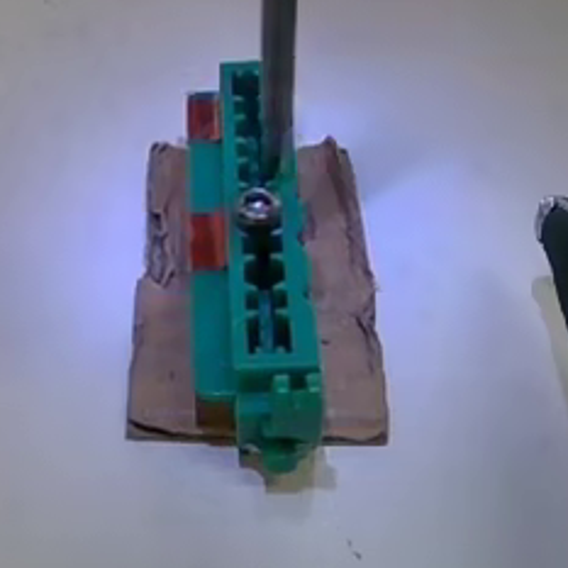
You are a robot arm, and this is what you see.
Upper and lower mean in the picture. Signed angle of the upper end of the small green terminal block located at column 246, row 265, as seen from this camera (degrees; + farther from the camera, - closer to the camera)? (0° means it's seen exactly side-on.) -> 33
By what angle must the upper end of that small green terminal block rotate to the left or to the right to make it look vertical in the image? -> turn it right by 9 degrees
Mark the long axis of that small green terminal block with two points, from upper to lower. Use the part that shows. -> column 212, row 65 and column 280, row 473
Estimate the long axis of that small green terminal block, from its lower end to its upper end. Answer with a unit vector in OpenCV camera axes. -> (-0.16, -0.85, 0.50)
